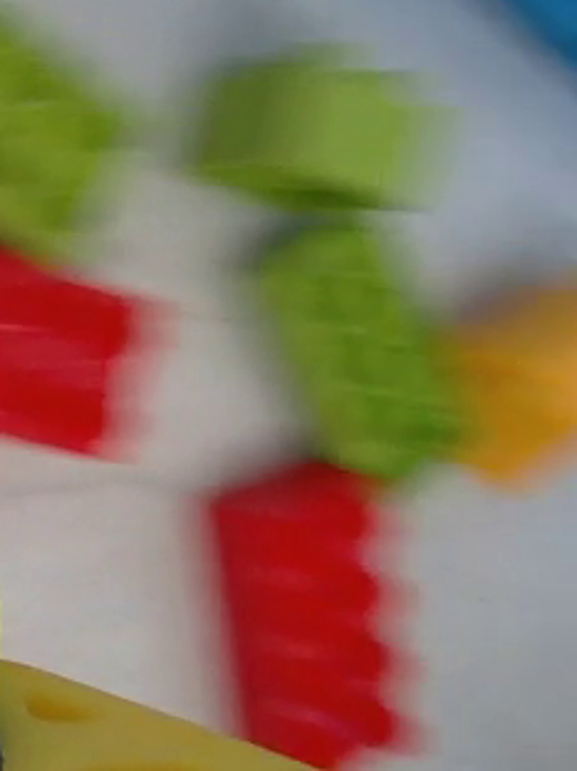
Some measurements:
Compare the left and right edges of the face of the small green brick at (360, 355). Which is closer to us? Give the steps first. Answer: Normal (right, down, forward): (0.68, 0.19, -0.71)
Result: Left.
